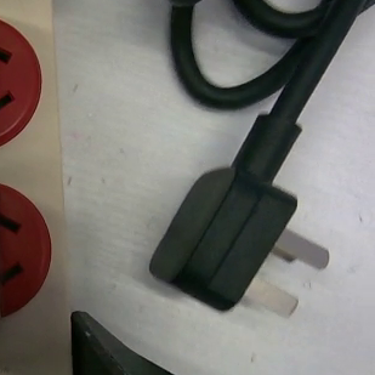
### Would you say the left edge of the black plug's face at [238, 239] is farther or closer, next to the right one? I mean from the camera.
closer

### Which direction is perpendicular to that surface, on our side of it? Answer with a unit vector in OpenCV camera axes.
[0.26, -0.07, -0.96]

